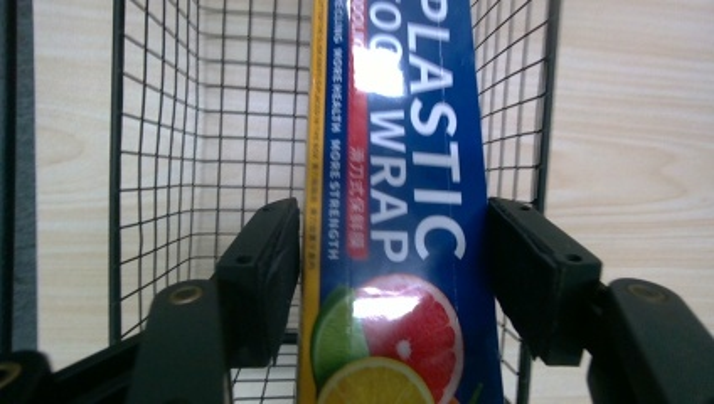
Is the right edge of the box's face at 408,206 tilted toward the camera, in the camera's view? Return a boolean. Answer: false
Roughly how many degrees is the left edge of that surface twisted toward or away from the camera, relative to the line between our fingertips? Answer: toward by 7 deg
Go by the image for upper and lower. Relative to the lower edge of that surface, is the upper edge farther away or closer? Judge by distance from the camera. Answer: farther away
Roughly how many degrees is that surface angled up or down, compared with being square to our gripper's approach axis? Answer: up by 32 deg
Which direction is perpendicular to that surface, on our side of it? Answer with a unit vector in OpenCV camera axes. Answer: x=0.12, y=-0.24, z=-0.96
